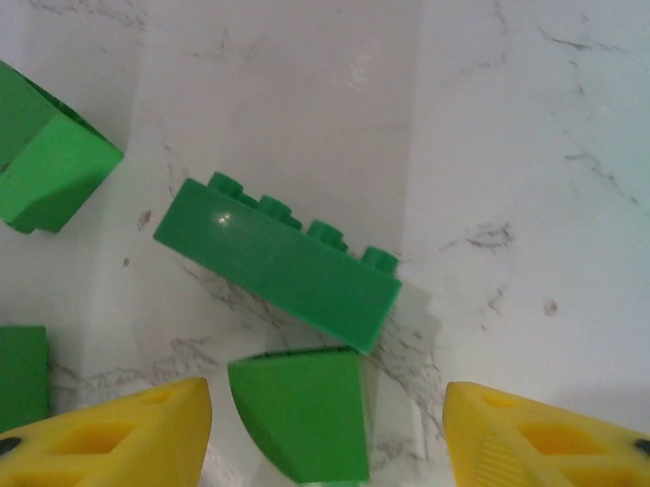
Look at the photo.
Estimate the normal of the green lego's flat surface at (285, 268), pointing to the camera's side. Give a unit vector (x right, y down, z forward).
(-0.14, -0.20, -0.97)
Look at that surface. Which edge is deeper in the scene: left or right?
left
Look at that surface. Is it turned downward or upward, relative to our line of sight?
up
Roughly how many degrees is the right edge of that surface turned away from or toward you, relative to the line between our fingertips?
7° toward
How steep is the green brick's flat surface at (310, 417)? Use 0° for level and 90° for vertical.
2°
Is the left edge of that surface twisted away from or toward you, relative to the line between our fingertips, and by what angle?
8° away
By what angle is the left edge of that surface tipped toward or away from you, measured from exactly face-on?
11° away
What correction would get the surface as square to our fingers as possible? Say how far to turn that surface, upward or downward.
turn it 34° down
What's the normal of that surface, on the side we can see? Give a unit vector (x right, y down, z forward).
(-0.16, -0.16, -0.97)
